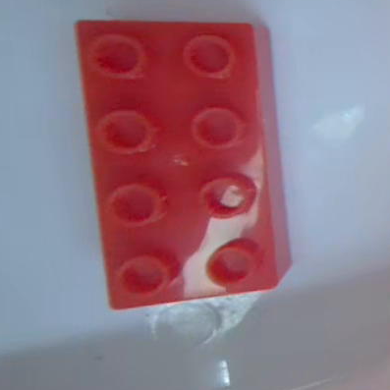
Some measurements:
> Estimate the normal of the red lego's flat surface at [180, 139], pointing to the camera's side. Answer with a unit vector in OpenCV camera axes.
x=-0.22, y=0.13, z=-0.97
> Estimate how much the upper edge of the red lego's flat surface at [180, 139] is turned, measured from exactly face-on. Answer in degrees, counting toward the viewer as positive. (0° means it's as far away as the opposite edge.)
4
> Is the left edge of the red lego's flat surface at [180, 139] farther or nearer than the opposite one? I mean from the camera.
farther
